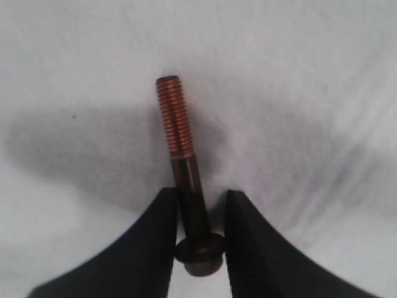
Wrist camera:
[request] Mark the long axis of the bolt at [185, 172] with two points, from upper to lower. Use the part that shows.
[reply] [167, 76] and [205, 275]
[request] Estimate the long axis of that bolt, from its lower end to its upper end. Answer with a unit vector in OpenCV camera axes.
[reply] x=-0.17, y=-0.96, z=-0.20
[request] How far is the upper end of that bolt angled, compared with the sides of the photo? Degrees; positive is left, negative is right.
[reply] 11
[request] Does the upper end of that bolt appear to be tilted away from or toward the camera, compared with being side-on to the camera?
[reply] toward
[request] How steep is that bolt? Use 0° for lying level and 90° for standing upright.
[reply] 4°
